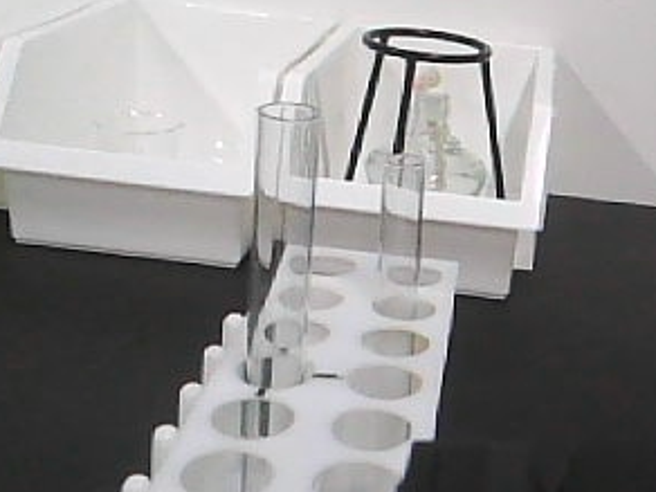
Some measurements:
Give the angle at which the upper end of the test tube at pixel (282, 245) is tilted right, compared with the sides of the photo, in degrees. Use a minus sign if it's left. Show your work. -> Ends: upper (295, 103); lower (269, 389)
Result: 5
